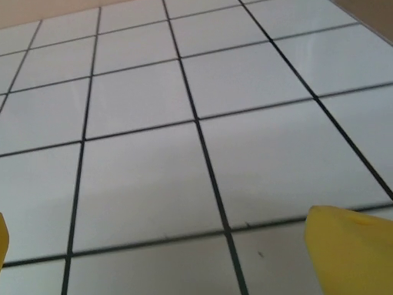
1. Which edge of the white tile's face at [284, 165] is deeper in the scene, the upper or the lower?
The upper edge
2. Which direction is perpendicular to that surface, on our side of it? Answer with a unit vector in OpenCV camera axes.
(-0.07, -0.66, -0.75)
